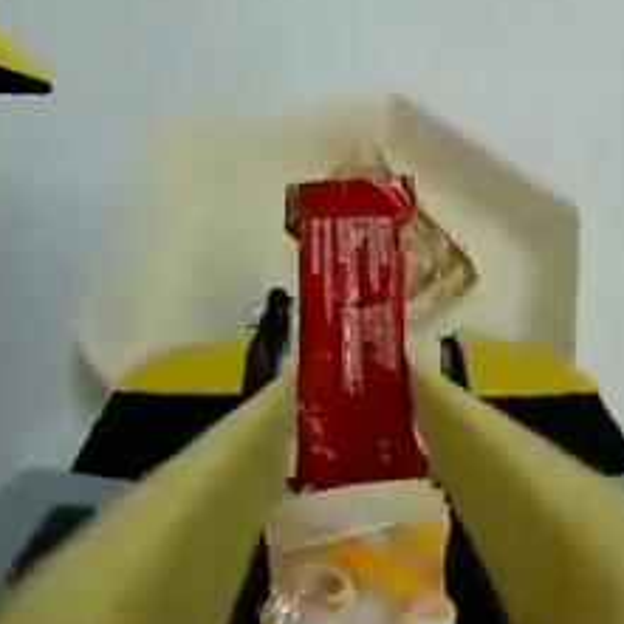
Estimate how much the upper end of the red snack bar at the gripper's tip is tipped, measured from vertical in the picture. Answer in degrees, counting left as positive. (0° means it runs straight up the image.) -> 2
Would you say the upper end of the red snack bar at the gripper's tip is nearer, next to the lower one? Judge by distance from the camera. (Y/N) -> N
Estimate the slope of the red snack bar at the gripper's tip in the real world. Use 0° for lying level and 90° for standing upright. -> 2 deg
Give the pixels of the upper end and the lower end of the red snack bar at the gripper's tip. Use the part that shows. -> (x=348, y=177) and (x=360, y=489)
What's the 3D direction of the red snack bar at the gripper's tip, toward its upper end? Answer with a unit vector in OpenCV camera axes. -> [0.01, -0.92, 0.39]
